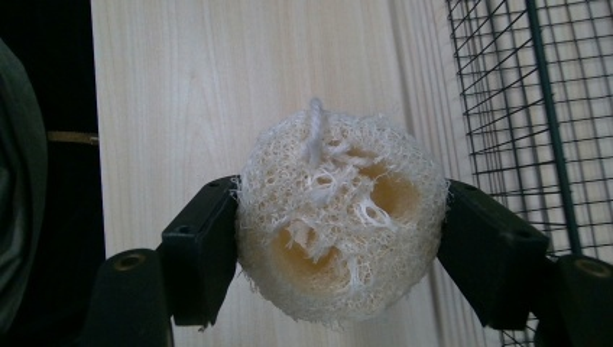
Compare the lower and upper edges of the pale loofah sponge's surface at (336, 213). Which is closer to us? Upper.
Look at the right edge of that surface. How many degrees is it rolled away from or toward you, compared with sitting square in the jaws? Away by 1°.
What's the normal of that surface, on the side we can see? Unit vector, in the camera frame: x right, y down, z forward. [0.03, 0.16, -0.99]
